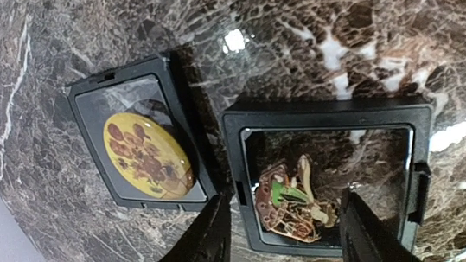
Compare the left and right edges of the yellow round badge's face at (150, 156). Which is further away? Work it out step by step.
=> Normal (right, down, forward): (-0.33, 0.53, -0.78)
Result: the left edge
